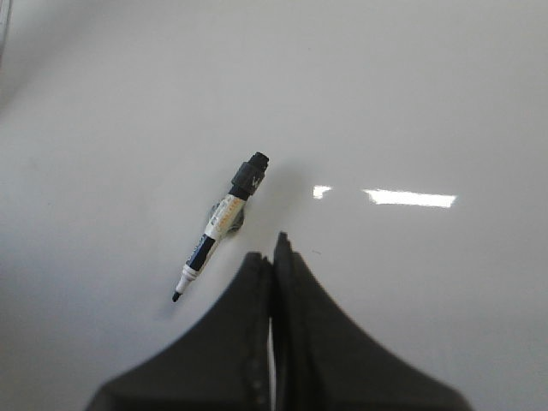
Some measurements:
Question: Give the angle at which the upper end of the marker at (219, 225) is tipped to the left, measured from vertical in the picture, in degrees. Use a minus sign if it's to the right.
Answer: -32

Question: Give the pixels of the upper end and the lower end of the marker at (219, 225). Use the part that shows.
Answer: (262, 154) and (172, 300)

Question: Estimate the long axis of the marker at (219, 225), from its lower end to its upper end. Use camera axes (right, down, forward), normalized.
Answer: (0.52, -0.85, 0.01)

